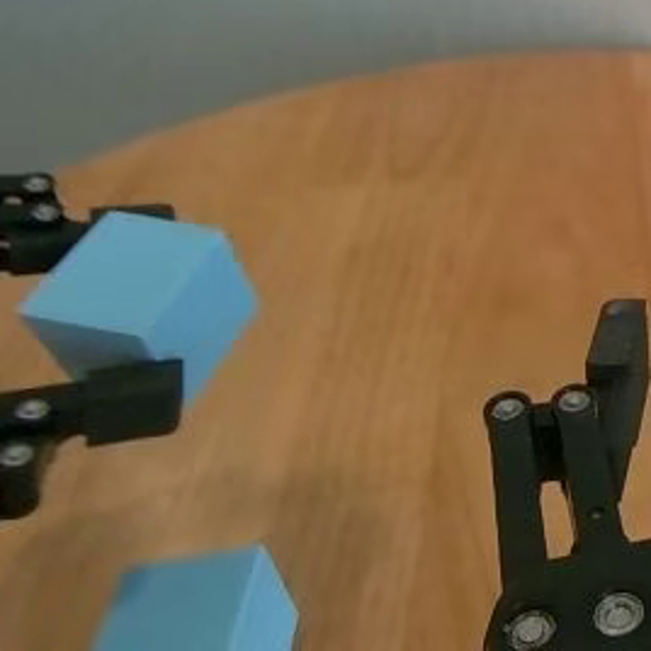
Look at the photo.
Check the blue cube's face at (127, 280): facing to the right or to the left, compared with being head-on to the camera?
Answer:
left
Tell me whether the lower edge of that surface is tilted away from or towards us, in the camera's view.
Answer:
towards
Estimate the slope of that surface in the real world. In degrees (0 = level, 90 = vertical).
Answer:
12 degrees
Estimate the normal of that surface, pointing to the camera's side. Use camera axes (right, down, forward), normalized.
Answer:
[-0.26, -0.57, -0.78]
